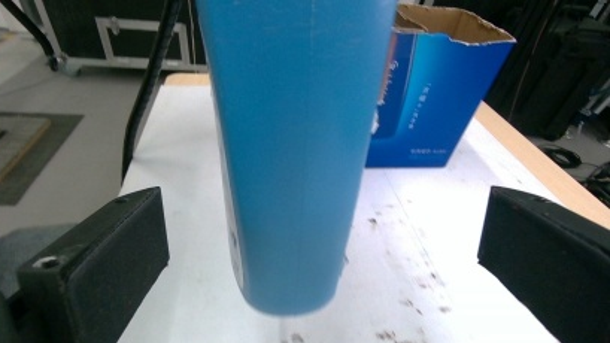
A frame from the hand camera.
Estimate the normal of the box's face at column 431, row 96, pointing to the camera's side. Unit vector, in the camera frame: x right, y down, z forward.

[0.14, 0.67, -0.73]

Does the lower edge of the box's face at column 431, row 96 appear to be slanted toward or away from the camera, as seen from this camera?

Away from the camera

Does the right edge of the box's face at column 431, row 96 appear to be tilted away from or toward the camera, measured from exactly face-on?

Away from the camera

